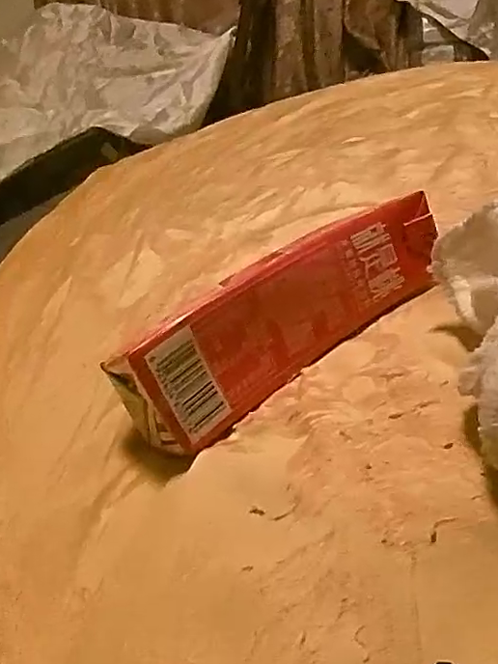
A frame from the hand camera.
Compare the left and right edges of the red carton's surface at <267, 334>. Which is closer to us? the left edge
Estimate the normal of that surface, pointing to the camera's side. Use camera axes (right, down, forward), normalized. [0.35, -0.04, -0.93]
